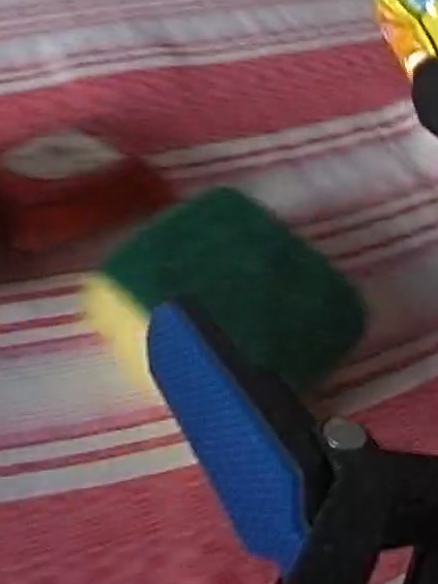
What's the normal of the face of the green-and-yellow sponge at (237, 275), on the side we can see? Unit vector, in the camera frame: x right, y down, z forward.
[0.15, -0.52, -0.84]
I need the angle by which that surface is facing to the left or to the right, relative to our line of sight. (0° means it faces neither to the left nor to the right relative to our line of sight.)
right by 12°
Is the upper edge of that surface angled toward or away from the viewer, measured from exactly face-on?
away
